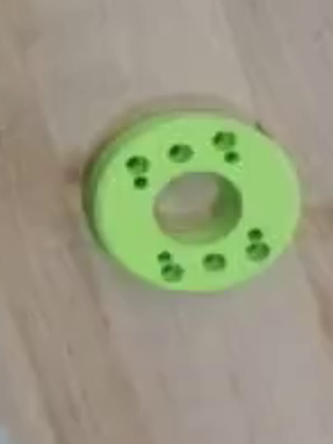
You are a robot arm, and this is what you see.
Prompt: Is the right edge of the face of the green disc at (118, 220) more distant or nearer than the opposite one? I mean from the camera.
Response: More distant.

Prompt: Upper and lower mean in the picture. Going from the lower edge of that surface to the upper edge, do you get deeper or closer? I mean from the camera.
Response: Closer.

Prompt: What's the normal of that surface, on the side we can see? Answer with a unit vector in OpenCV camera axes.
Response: [0.36, 0.30, -0.89]

